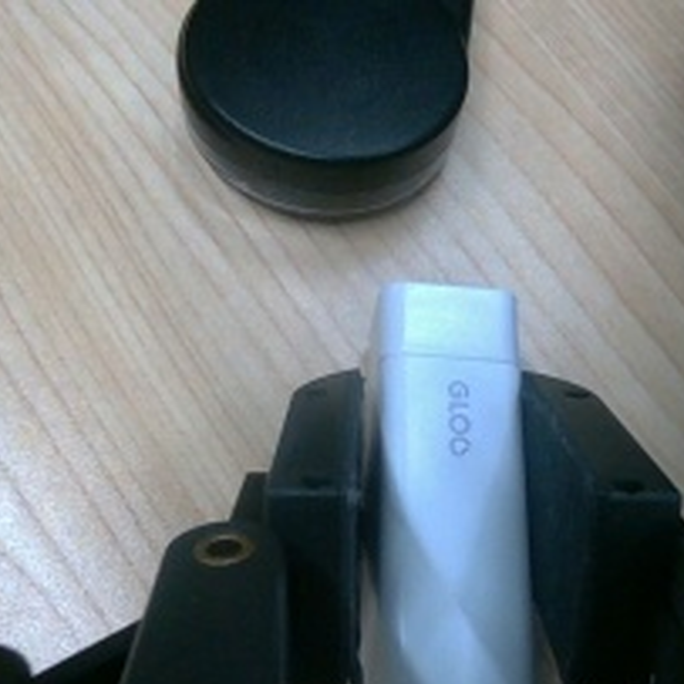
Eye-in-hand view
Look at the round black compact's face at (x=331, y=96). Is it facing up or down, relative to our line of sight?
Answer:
Up
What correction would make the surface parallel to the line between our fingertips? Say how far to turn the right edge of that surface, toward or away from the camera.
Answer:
Turn it 6° toward the camera
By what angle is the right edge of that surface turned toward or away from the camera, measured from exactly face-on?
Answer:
6° away
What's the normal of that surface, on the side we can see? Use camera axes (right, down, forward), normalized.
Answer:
(0.08, -0.43, -0.90)
